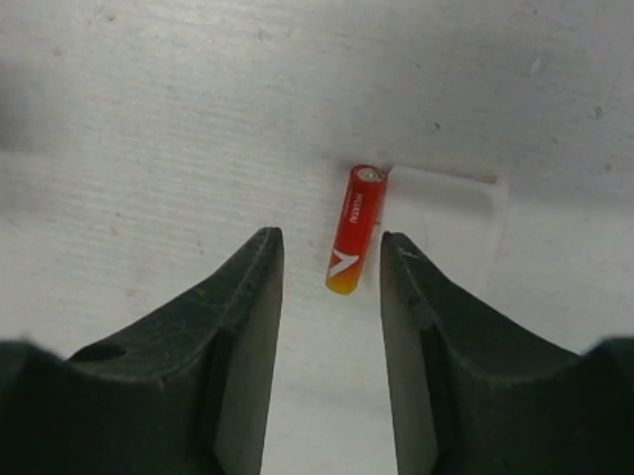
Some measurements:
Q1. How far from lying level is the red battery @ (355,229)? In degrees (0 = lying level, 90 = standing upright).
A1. 6°.

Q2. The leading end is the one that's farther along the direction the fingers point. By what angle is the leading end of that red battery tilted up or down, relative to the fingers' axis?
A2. Up by 67°.

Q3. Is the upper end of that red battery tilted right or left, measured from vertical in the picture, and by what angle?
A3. Right by 15°.

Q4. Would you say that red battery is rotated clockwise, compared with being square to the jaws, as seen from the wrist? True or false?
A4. True.

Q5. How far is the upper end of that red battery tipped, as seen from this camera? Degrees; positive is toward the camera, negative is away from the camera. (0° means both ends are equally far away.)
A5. 32

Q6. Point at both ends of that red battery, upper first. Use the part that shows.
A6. (372,166) and (338,293)

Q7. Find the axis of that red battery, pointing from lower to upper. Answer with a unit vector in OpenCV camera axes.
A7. (0.19, -0.82, -0.54)

